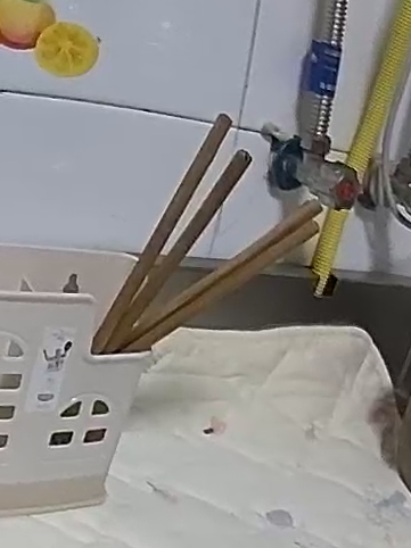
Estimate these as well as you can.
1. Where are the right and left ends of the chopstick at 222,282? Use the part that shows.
321,211 and 121,351
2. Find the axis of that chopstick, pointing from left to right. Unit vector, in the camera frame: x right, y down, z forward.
[0.80, -0.55, -0.24]
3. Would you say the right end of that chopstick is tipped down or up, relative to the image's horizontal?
Up
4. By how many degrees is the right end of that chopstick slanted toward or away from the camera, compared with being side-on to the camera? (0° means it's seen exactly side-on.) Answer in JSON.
{"direction": "toward", "degrees": 13}
